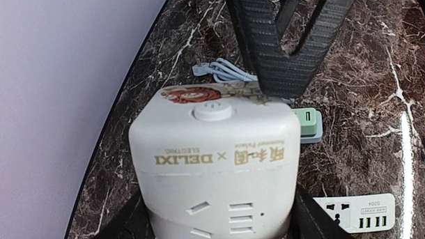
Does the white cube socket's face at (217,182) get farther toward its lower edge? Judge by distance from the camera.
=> Yes.
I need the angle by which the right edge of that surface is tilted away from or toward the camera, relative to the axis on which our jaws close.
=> Away from the camera by 1°.
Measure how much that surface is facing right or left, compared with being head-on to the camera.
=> 0°.
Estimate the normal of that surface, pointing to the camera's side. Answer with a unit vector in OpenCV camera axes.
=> x=-0.01, y=0.38, z=-0.92
